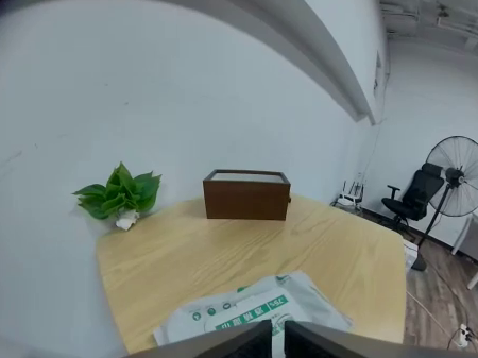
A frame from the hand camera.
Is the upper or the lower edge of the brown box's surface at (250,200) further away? lower
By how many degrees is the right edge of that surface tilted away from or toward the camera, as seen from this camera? 1° toward
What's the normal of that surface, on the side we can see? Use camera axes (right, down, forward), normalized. x=-0.08, y=0.23, z=-0.97
